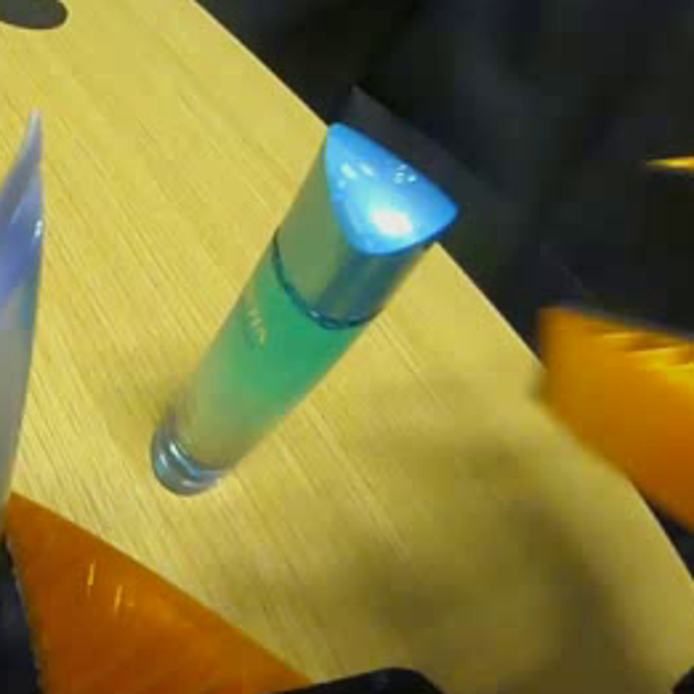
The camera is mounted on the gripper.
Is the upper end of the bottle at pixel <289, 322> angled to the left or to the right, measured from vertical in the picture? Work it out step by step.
Ends: upper <395, 149>; lower <167, 486>
Result: to the right
